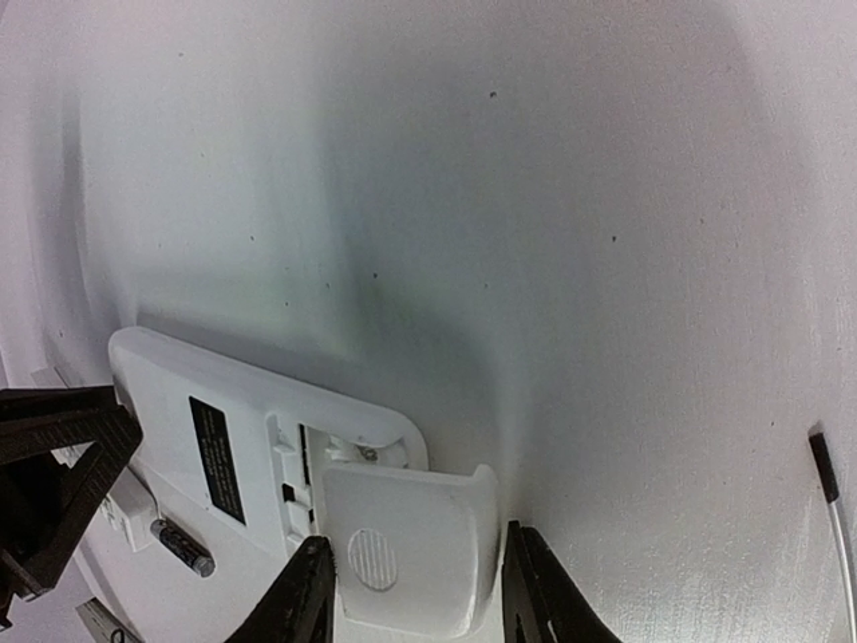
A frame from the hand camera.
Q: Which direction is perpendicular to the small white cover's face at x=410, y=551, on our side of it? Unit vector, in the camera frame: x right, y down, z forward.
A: (-0.23, 0.11, -0.97)
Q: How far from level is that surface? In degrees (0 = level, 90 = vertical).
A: 16 degrees
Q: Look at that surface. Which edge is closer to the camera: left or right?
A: the right edge
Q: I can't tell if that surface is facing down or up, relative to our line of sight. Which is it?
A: down
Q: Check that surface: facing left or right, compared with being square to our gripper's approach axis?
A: left
